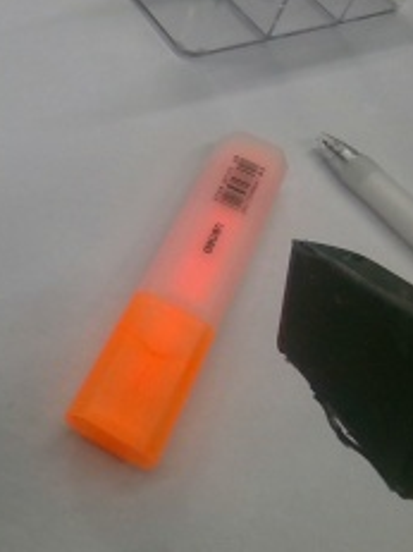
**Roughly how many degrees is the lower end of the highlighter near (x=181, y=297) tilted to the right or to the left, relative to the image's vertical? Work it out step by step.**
Ends: lower (x=103, y=449); upper (x=261, y=139)
Result: 27° to the left.

